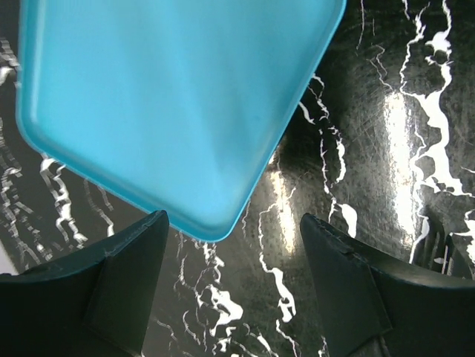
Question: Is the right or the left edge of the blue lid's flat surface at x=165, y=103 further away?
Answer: The left edge.

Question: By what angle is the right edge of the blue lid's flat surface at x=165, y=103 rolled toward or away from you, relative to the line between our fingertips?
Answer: 16° toward me.

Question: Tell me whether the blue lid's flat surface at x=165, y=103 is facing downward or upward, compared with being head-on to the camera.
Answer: Downward.

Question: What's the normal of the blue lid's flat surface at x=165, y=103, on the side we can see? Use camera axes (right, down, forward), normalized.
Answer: [-0.28, 0.35, -0.90]

